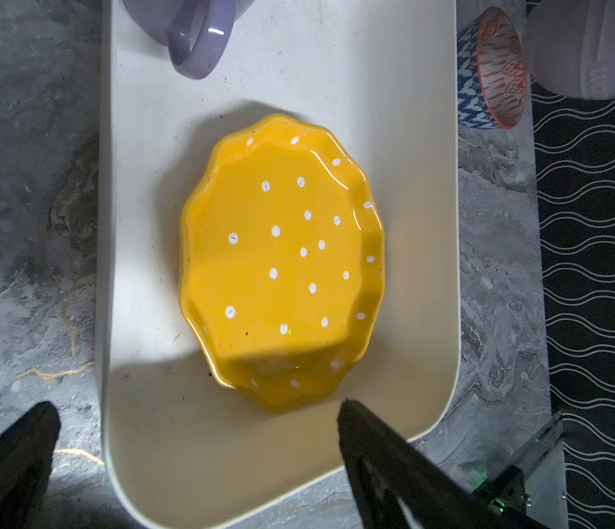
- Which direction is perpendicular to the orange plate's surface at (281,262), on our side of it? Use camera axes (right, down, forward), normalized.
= [0.70, 0.02, -0.72]
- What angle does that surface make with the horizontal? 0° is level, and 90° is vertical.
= 2°
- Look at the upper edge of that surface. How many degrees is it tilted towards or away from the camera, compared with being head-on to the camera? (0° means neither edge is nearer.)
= 2° towards the camera
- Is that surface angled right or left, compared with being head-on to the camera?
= right
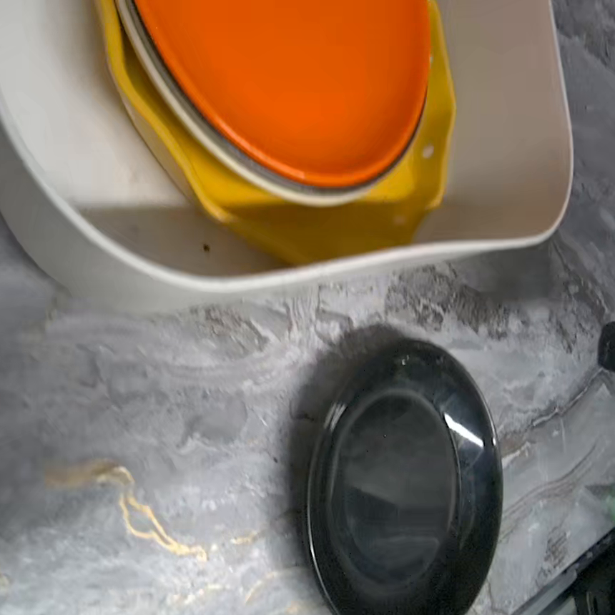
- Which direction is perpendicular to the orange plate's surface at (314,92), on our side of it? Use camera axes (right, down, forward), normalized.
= [0.58, -0.26, -0.77]
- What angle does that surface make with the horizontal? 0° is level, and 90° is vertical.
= 4°
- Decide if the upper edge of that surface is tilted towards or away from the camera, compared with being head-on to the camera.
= away from the camera
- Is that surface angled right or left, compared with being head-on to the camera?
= right
